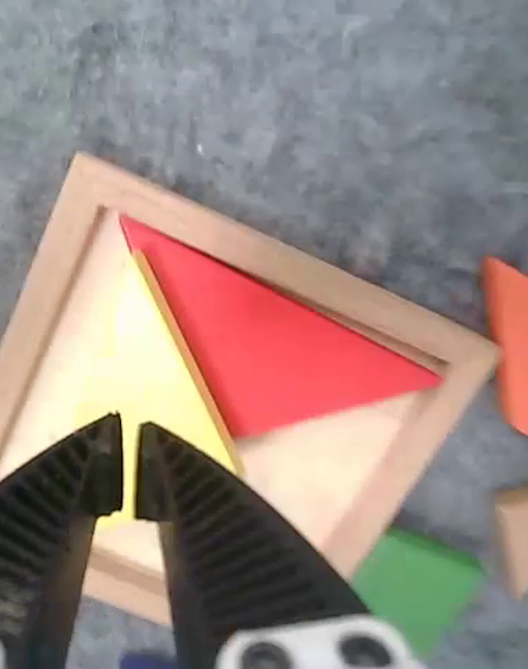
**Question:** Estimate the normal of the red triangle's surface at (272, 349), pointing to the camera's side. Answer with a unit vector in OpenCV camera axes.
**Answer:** x=0.08, y=0.32, z=-0.94

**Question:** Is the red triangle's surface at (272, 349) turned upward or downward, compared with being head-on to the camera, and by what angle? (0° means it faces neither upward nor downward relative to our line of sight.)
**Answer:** Downward by 20 deg.

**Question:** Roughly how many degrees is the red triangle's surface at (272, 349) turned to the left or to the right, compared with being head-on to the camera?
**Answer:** To the right by 5 deg.

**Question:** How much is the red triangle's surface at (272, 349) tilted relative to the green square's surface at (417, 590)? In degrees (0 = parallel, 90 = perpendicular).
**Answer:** 1 deg.

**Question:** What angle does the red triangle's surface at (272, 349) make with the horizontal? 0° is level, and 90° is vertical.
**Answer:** 1 deg.

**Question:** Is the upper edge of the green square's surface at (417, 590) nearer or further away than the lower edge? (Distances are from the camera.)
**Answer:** Nearer.

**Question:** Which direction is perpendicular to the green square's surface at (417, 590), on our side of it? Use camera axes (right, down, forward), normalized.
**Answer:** x=0.06, y=0.32, z=-0.95

